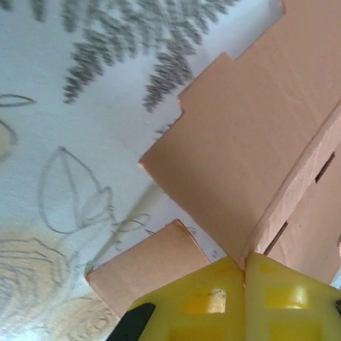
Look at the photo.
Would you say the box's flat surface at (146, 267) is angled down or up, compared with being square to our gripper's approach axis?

down

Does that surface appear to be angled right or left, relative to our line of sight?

right

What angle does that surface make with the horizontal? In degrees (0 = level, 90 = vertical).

3°

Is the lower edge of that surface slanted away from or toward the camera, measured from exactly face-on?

away

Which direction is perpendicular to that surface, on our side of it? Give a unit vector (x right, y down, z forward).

[0.48, 0.47, -0.74]

